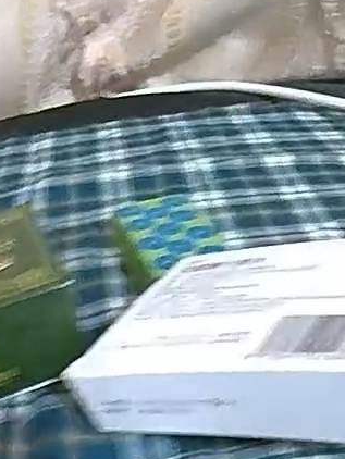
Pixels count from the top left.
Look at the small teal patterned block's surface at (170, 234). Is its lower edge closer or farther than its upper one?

Closer.

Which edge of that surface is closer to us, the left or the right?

The right edge.

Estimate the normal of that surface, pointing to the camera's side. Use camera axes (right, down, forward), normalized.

(-0.10, -0.89, -0.45)

